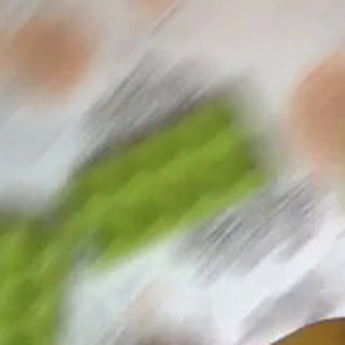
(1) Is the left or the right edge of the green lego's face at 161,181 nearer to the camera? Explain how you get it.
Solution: Normal (right, down, forward): [-0.43, 0.05, -0.90]
Result: right
